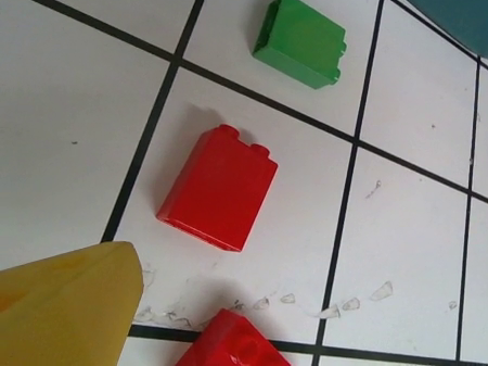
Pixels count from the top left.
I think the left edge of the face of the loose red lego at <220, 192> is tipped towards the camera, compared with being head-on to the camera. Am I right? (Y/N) Y
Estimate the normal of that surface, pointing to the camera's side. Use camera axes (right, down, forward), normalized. [0.41, -0.07, -0.91]
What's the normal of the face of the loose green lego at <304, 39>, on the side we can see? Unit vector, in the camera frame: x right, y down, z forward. [0.41, -0.04, -0.91]
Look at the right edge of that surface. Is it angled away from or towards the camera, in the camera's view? Away
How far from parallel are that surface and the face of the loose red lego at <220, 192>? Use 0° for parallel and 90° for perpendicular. 1°
